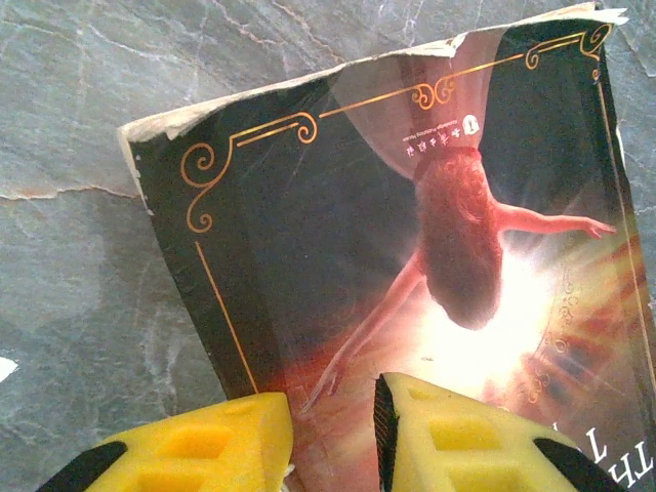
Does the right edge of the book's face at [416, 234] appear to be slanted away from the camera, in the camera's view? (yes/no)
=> yes
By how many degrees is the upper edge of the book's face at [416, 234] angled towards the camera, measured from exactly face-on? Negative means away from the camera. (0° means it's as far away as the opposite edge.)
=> 4
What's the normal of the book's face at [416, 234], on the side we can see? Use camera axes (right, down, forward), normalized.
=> [0.39, 0.08, -0.92]
